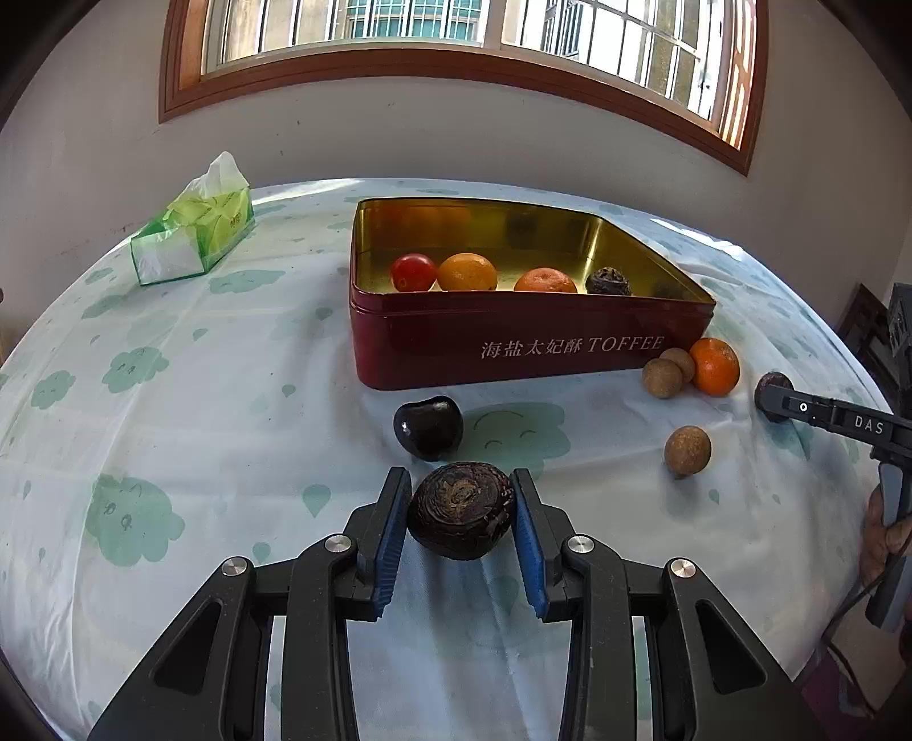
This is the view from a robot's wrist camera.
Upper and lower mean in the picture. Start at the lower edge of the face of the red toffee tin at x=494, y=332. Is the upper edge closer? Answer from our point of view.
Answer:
yes
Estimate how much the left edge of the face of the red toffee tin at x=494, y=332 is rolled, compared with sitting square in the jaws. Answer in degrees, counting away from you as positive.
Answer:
-13
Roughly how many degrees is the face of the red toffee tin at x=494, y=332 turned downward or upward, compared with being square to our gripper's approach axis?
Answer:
down by 27 deg
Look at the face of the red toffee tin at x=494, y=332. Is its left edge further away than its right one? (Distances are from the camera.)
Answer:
no
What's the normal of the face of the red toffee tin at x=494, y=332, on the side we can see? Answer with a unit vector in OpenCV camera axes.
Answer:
(0.22, 0.63, -0.75)
